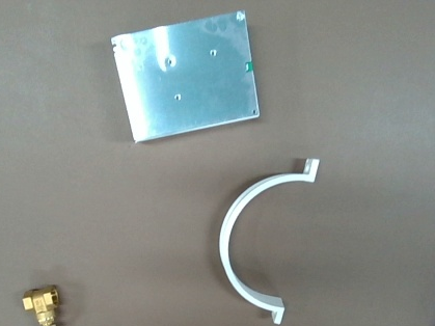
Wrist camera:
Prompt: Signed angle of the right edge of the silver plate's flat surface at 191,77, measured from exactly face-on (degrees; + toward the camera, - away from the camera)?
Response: -5

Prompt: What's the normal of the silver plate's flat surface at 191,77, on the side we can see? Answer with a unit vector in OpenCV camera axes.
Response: (0.15, 0.08, -0.99)

